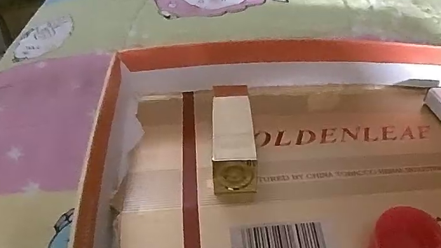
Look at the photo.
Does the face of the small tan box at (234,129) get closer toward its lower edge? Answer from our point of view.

yes

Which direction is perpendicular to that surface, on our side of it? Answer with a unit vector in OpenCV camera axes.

[-0.02, -0.81, -0.59]

